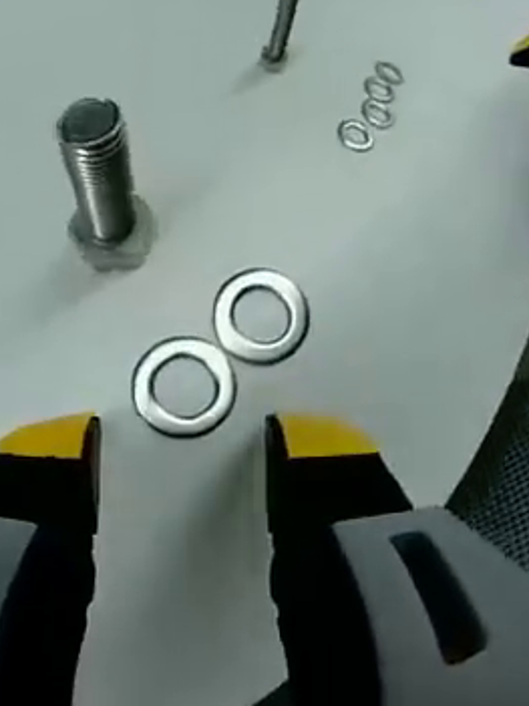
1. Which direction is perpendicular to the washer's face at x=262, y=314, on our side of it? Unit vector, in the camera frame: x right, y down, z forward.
[0.21, -0.19, -0.96]
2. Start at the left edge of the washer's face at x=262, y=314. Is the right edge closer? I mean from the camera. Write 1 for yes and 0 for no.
0
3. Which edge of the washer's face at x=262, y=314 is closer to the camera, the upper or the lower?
Lower
